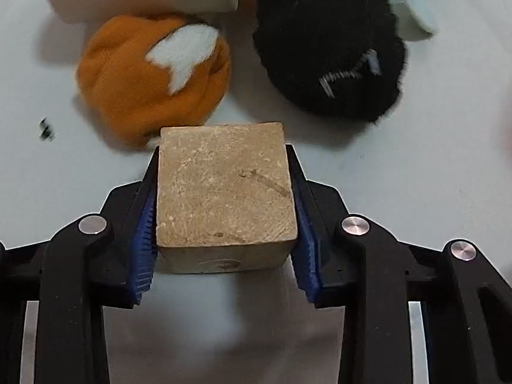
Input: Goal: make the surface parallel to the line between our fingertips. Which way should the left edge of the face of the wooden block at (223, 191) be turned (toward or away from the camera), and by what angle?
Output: Turn it 2° toward the camera
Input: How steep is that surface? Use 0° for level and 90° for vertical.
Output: 3°
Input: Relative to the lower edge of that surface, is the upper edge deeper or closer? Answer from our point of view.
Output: Deeper
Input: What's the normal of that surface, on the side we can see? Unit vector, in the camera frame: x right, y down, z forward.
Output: x=0.04, y=-0.35, z=-0.93
